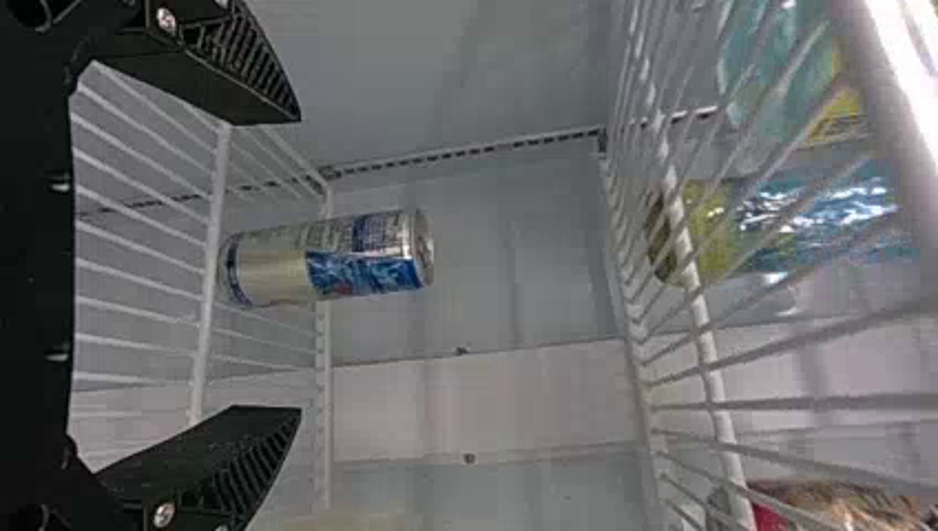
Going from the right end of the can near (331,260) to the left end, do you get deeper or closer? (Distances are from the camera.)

deeper

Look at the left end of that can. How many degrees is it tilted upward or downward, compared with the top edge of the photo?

down by 6 degrees

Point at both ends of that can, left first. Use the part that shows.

(217,272) and (433,250)

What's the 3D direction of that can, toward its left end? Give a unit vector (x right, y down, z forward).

[-0.98, 0.09, 0.15]

